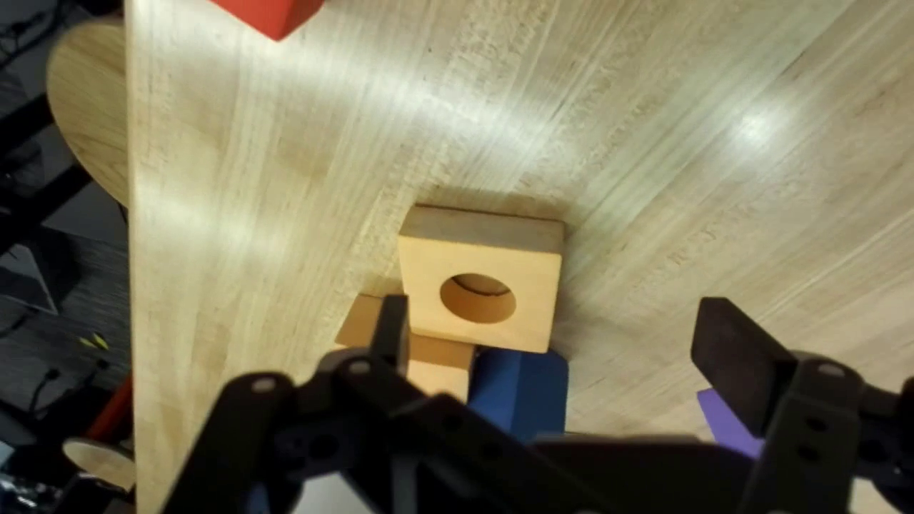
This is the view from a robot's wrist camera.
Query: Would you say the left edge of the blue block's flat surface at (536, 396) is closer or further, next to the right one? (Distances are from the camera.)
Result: Closer
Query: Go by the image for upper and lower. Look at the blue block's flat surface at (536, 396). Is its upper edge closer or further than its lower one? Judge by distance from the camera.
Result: Further
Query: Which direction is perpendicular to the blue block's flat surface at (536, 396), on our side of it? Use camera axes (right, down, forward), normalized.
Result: x=0.60, y=-0.49, z=-0.63
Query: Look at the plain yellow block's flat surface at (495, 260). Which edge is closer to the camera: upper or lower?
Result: Upper
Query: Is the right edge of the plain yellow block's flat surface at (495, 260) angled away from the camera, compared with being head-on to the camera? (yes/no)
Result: No
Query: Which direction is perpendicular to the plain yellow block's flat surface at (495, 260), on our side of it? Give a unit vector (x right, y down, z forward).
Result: x=-0.20, y=0.70, z=-0.68
